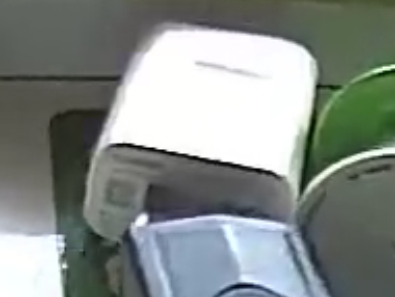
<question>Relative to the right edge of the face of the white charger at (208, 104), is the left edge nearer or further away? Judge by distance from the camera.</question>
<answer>Nearer.</answer>
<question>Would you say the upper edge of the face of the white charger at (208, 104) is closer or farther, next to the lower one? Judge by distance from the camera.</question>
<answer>Farther.</answer>
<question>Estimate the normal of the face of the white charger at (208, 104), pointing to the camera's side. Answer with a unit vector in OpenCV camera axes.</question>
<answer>[0.12, -0.79, -0.60]</answer>
